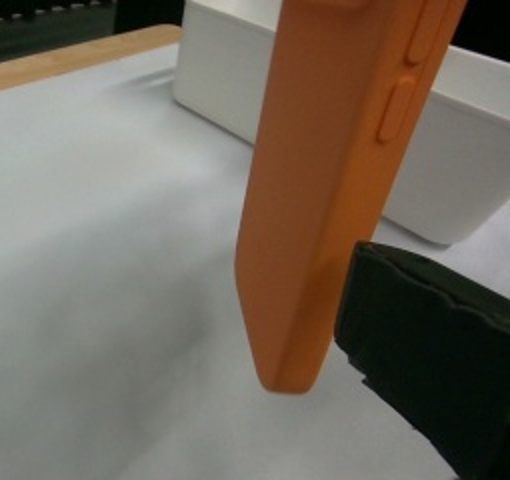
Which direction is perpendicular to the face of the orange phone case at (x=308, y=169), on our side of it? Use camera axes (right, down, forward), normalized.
x=-0.96, y=-0.10, z=-0.28
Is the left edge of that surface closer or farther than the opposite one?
Farther.
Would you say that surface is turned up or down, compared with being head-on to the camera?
Up.
